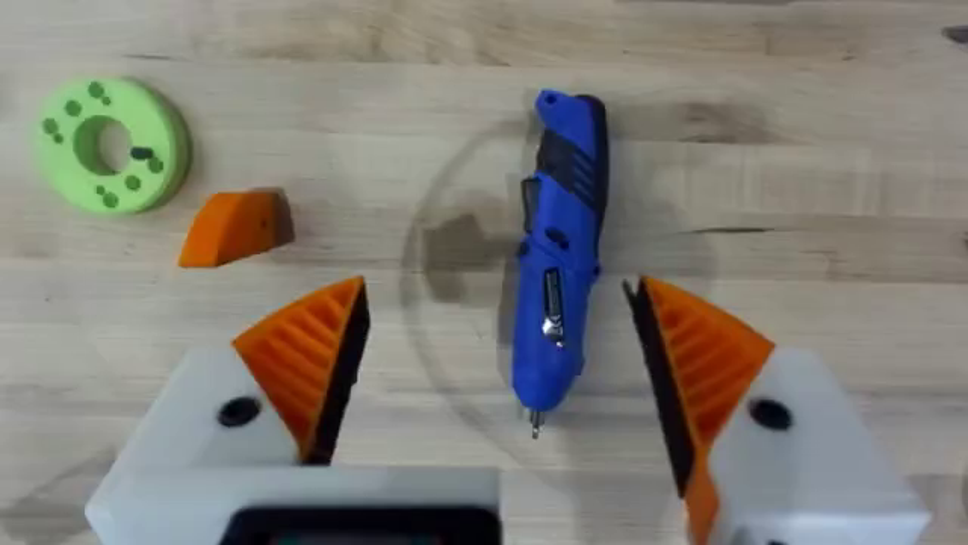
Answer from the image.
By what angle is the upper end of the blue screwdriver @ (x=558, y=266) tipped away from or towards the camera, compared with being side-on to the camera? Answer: towards by 4 degrees
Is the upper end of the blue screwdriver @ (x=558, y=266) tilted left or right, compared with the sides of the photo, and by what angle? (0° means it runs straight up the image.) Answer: right by 7 degrees
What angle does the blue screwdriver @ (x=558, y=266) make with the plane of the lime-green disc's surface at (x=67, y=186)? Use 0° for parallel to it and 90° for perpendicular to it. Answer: 3 degrees
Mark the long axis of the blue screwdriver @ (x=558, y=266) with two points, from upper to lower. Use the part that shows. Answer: (x=580, y=92) and (x=537, y=438)
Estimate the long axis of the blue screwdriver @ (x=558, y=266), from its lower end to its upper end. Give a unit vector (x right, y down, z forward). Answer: x=0.11, y=-0.99, z=-0.10
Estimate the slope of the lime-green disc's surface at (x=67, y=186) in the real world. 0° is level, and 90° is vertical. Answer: 1 degree
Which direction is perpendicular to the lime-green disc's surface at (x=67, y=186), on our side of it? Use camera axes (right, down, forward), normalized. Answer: x=-0.01, y=0.15, z=-0.99
